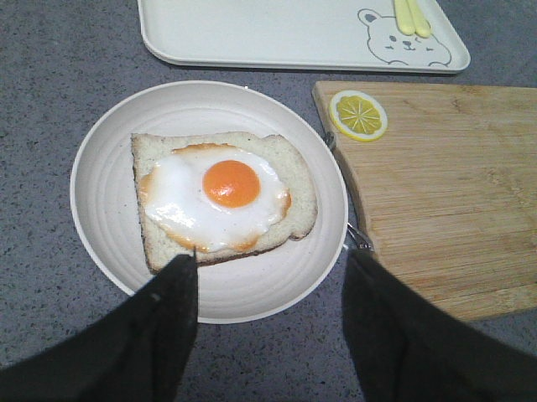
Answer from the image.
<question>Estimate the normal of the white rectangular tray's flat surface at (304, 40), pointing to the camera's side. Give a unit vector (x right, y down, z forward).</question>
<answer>[0.25, -0.47, -0.84]</answer>
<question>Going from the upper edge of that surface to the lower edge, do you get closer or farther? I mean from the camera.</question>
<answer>Closer</answer>
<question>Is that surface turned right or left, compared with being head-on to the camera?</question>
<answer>Right</answer>
